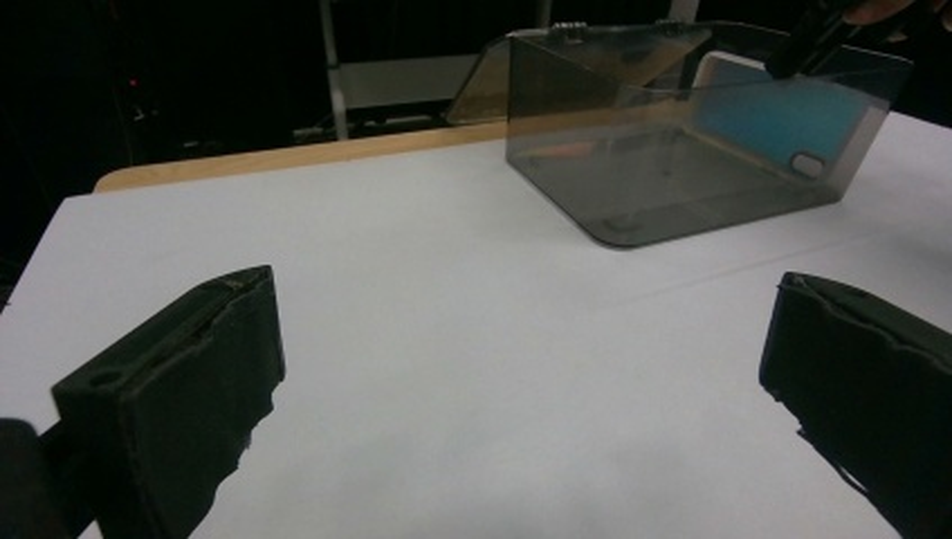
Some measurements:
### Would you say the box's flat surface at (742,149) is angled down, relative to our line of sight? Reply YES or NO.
YES

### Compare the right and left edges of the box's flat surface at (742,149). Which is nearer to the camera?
the left edge

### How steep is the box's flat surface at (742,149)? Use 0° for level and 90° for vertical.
89 deg

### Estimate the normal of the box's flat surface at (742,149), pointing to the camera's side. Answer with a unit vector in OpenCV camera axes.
x=0.38, y=0.56, z=-0.74

